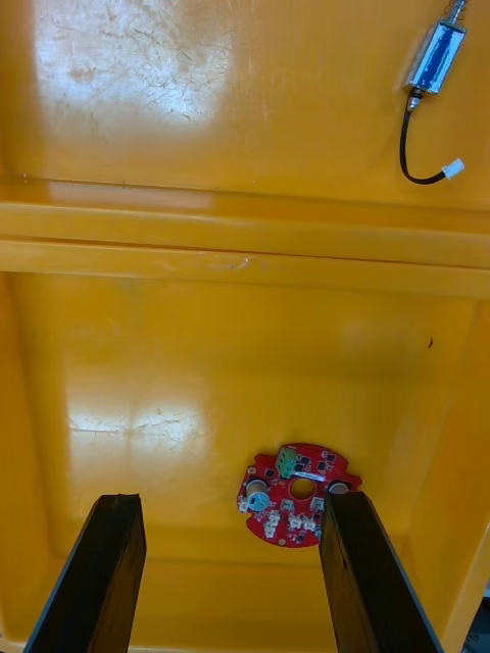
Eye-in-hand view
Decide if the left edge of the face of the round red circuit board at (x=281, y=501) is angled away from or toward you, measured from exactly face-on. Toward me.
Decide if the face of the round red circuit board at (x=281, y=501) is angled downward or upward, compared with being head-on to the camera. Downward.
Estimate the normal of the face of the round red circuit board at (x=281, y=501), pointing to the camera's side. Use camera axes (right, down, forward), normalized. [0.08, 0.21, -0.97]
